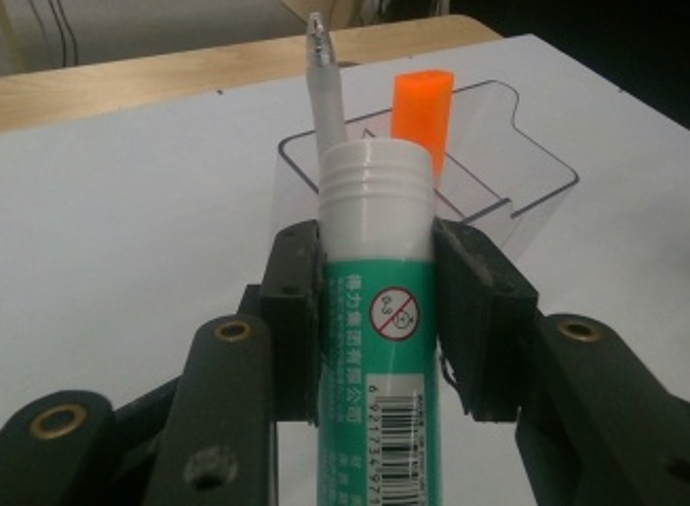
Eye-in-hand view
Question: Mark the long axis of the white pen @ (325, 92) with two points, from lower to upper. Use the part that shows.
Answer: (334, 163) and (315, 13)

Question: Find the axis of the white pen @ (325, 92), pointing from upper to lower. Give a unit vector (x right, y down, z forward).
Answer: (0.11, 0.90, 0.43)

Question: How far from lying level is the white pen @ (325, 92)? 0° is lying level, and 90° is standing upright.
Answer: 61 degrees.

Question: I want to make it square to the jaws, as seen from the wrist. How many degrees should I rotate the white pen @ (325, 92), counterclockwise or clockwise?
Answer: Turn it 7 degrees clockwise.

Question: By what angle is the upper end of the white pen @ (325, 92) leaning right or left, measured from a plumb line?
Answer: 19 degrees left.

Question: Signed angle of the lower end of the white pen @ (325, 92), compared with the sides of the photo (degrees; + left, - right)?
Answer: -7

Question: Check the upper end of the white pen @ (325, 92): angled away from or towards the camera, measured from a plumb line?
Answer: Away from the camera.

